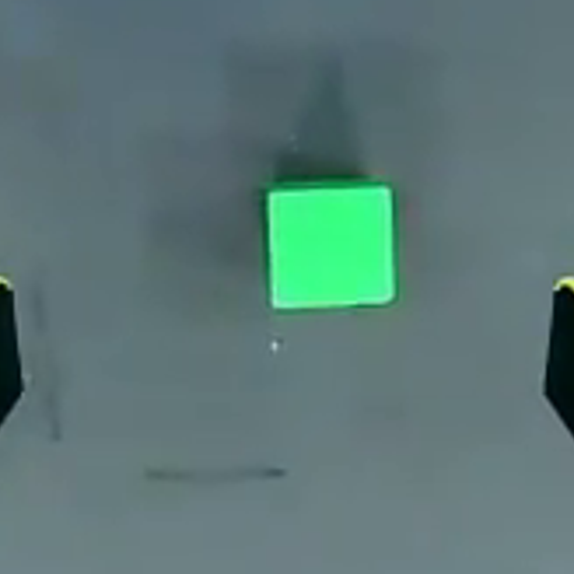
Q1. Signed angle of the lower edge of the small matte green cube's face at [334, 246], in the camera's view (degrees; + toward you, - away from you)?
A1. -8

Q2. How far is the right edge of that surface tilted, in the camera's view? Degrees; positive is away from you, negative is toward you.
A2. 4

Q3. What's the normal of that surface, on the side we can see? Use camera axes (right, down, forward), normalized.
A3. x=0.01, y=0.19, z=-0.98

